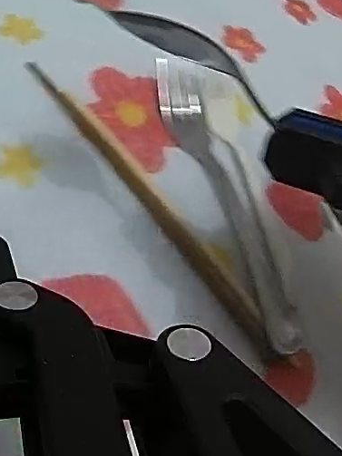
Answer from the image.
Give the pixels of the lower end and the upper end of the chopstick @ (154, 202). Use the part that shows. (270, 345) and (30, 60)
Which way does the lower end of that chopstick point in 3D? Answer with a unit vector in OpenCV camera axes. (0.65, 0.76, -0.03)
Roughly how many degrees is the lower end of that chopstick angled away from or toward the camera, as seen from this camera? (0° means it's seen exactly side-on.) 5 degrees toward
